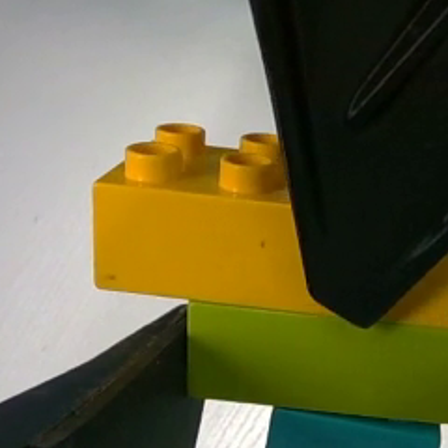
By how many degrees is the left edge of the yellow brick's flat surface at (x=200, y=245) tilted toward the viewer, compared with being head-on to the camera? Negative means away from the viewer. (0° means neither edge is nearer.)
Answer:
-17
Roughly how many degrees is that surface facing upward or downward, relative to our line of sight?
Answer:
Down by 19°
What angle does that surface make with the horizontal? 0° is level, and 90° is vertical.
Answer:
31°
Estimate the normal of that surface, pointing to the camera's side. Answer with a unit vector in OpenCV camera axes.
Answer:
(-0.25, 0.29, -0.92)
